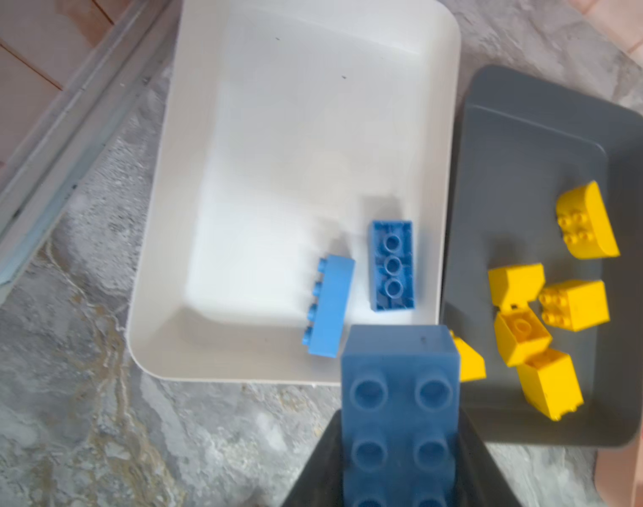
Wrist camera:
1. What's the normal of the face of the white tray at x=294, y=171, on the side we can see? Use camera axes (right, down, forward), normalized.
x=-0.06, y=-0.09, z=-0.99
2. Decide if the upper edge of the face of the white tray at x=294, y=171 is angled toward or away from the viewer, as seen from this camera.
Away
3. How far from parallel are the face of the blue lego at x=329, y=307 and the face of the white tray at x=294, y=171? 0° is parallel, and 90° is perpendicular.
2 degrees
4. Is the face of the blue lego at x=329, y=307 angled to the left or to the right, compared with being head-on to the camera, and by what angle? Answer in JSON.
{"direction": "none", "degrees": 0}
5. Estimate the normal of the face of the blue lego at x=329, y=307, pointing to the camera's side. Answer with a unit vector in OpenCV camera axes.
x=-0.03, y=-0.07, z=-1.00
